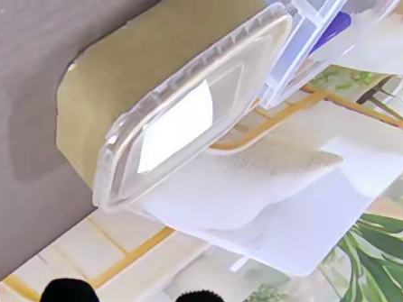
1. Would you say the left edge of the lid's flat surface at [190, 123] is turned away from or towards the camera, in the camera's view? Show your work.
Normal (right, down, forward): x=0.70, y=0.65, z=-0.29
Result: towards the camera
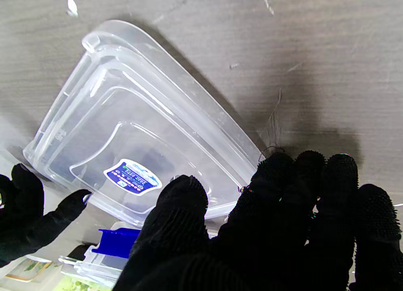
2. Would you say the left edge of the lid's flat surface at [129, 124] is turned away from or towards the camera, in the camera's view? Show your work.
Normal (right, down, forward): x=-0.37, y=0.68, z=-0.63
Result: away from the camera
